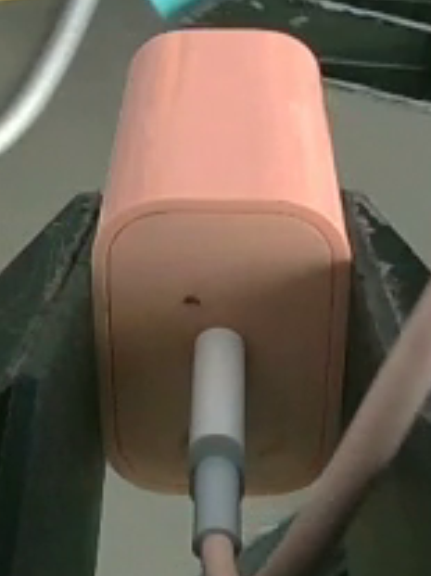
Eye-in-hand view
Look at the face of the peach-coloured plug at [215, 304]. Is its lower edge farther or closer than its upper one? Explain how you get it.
Normal (right, down, forward): (-0.04, 0.52, -0.86)
Result: farther

